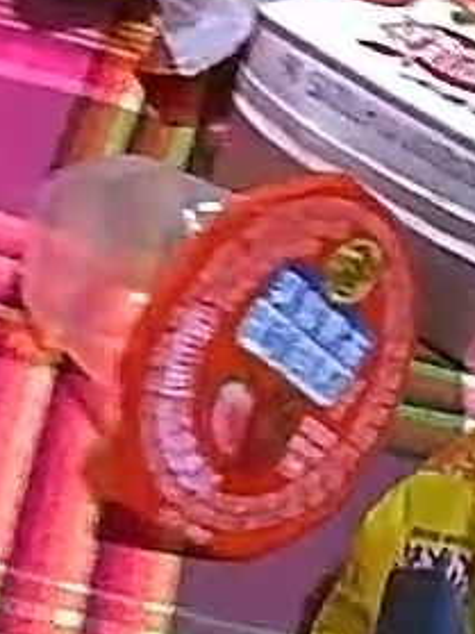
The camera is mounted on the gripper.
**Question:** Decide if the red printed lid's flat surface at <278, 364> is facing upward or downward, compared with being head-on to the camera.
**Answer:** Down

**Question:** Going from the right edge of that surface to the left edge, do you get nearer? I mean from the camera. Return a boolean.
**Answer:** True

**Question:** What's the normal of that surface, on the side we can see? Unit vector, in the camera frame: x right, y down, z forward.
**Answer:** x=0.63, y=0.33, z=-0.70

